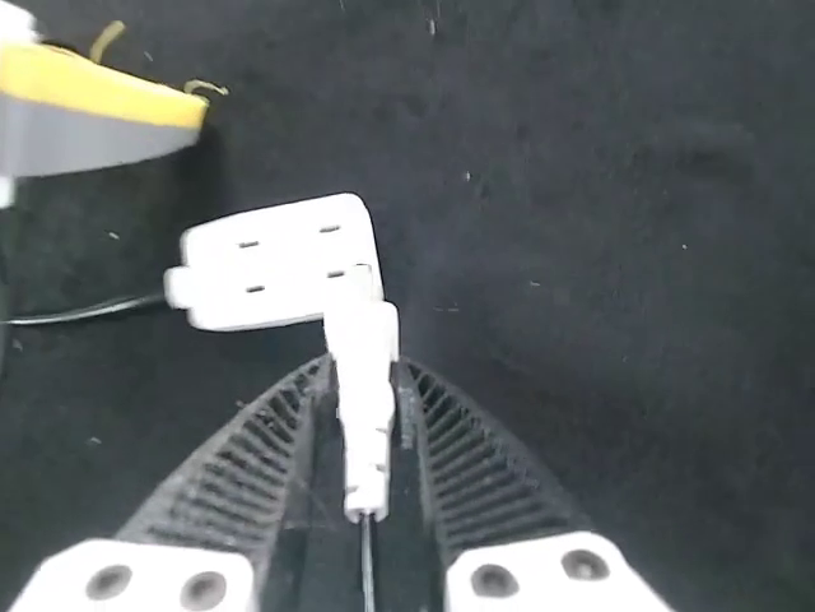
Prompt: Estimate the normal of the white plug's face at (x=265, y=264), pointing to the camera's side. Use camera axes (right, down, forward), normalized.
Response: [-0.06, -0.07, -1.00]

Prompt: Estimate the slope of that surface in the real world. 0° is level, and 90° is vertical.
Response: 3 degrees.

